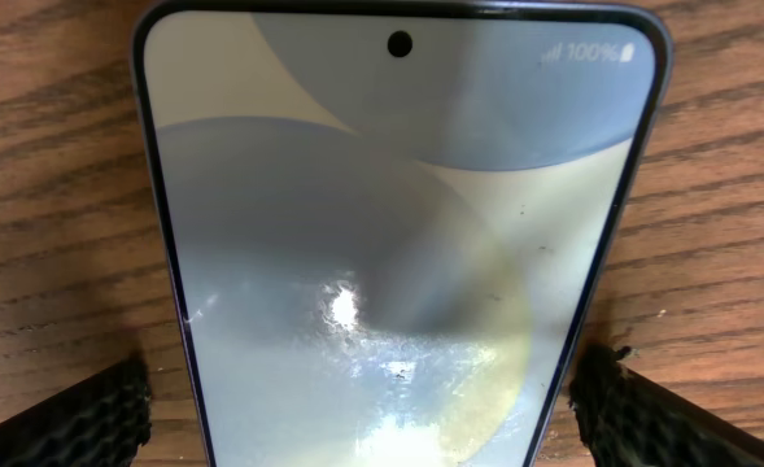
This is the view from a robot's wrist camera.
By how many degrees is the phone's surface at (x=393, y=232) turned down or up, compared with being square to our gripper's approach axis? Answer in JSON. {"direction": "down", "degrees": 1}
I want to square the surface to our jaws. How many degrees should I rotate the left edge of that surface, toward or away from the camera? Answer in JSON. {"turn": "none", "degrees": 0}
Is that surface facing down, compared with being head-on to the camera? yep
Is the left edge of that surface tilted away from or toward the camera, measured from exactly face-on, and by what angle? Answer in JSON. {"direction": "toward", "degrees": 6}
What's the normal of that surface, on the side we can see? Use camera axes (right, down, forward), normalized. (0.06, 0.45, -0.89)
